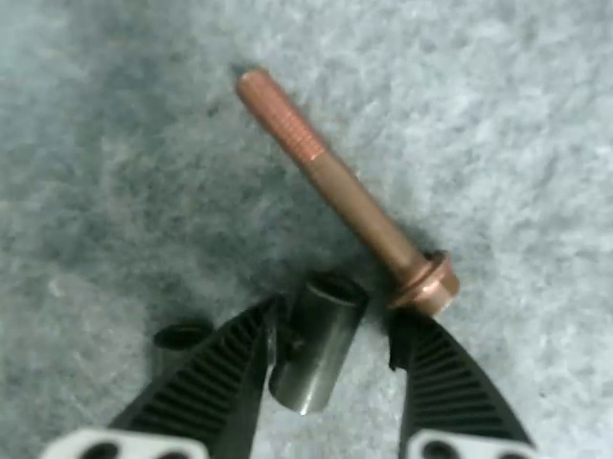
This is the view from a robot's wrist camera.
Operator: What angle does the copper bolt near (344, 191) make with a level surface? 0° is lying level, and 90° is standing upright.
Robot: 4 degrees.
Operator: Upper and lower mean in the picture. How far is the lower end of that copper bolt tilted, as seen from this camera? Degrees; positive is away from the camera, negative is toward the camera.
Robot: 0
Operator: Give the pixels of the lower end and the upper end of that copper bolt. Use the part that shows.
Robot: (446, 306) and (240, 73)
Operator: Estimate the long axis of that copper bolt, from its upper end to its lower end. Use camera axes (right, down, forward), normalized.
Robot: x=0.67, y=0.75, z=0.00
